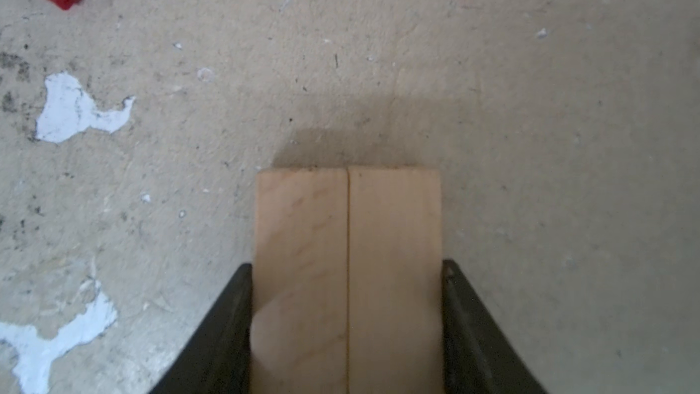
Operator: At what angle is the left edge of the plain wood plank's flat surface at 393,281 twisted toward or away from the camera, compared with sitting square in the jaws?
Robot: 2 deg toward
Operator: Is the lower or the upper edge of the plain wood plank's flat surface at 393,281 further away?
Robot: lower
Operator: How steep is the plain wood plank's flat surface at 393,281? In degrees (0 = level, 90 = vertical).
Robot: 3 deg
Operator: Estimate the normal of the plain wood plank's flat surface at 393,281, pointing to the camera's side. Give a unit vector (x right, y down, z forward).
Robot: (0.07, 0.14, -0.99)
